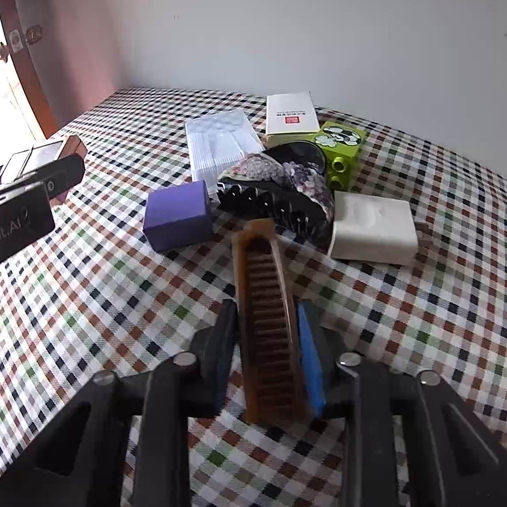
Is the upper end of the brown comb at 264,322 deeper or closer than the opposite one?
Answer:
Deeper.
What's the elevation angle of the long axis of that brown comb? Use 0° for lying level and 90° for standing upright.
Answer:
4°.
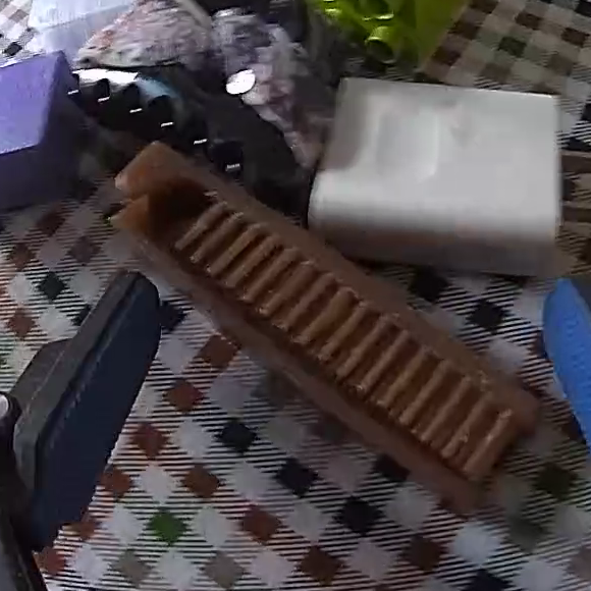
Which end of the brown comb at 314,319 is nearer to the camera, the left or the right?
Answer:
The right end.
